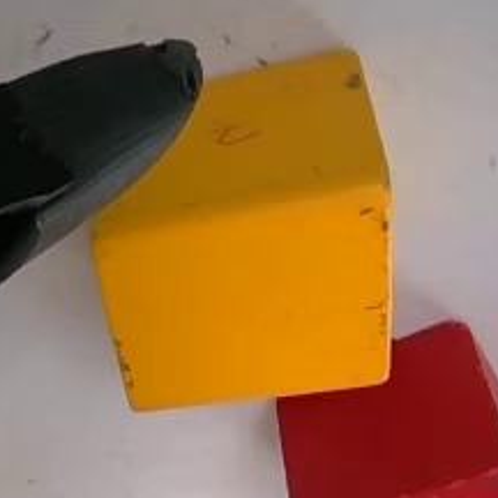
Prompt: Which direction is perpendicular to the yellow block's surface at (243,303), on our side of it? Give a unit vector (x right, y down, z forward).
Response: x=0.05, y=0.53, z=-0.84

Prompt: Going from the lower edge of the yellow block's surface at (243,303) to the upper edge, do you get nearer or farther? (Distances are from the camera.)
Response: nearer

